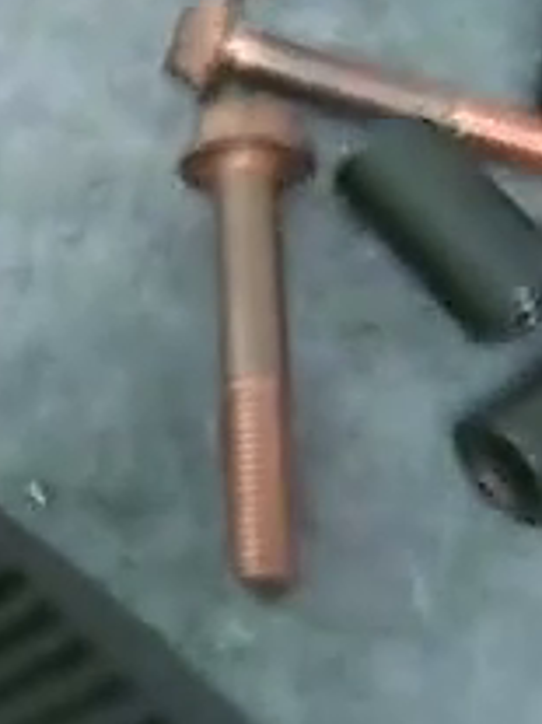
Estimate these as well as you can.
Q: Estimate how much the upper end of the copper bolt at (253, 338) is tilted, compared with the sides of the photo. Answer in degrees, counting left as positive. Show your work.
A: Ends: upper (241, 95); lower (266, 593)
Result: 3
